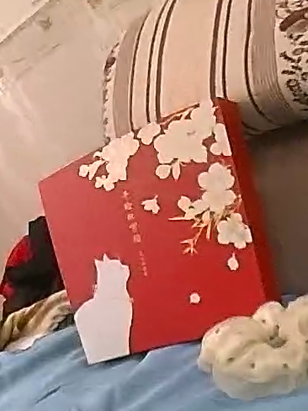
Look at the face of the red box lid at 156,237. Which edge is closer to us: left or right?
The right edge

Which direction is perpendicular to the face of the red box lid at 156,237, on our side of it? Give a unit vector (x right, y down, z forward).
[-0.56, 0.02, -0.83]

